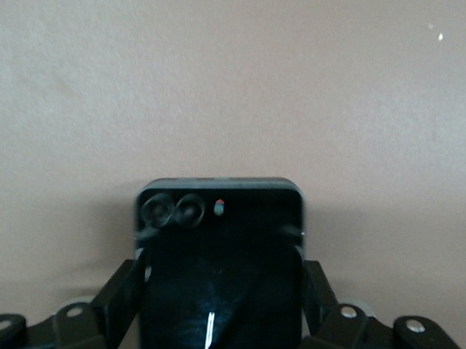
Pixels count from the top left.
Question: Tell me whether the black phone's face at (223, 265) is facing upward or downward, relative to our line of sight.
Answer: Down

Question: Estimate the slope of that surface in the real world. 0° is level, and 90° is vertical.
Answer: 11°

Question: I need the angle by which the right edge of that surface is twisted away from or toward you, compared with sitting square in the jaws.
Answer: Away by 3°

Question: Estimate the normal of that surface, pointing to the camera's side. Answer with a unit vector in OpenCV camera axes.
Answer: [0.02, 0.16, -0.99]

